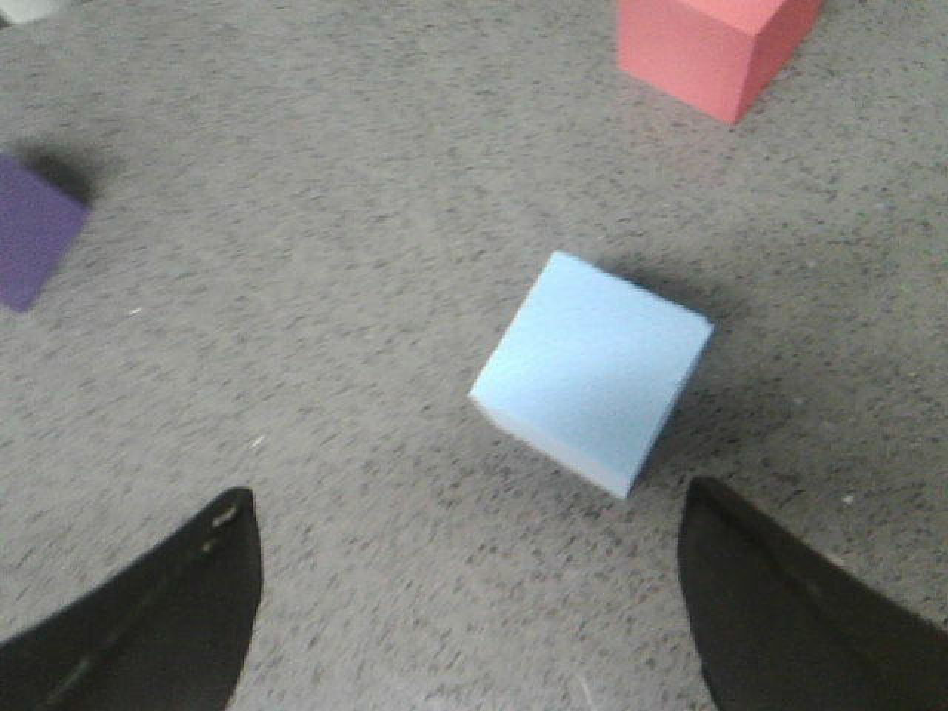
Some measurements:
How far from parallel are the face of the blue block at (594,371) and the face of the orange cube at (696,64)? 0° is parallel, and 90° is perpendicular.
90°
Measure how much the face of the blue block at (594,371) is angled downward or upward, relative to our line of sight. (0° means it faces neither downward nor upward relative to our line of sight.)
15° upward
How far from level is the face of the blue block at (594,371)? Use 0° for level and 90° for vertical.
0°
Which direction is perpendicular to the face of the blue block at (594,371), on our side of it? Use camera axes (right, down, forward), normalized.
[-0.18, -0.28, -0.94]
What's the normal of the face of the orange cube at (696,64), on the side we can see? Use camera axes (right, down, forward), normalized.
[-0.62, 0.77, -0.11]
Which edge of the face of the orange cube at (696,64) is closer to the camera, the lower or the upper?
The upper edge
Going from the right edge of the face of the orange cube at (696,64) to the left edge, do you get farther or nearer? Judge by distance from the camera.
Farther
